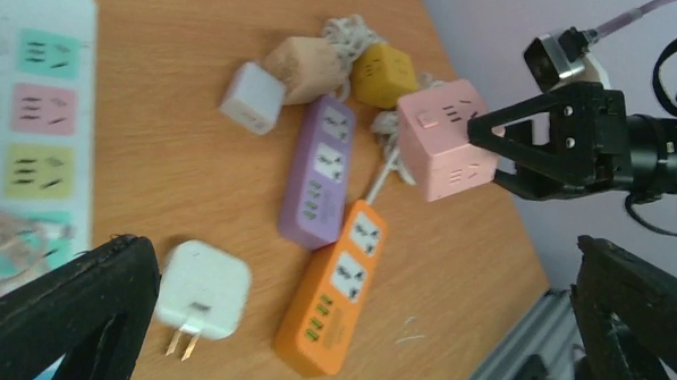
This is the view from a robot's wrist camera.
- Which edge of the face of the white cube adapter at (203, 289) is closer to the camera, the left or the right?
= Left
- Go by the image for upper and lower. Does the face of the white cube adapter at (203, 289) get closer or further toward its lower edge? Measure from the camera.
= Closer
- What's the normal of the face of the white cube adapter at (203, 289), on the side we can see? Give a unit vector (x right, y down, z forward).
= [0.64, -0.31, -0.70]
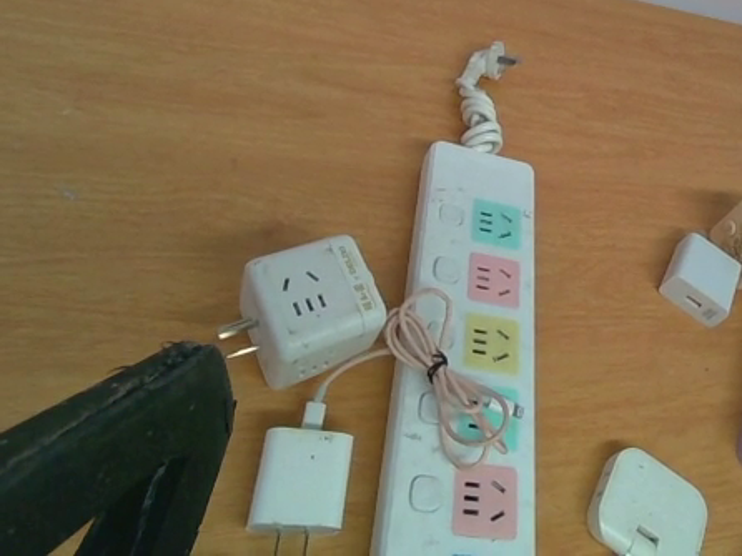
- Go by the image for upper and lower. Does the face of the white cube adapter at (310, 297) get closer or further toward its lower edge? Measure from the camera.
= Closer
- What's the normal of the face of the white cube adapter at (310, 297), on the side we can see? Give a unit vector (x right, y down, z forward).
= [0.19, -0.43, -0.88]
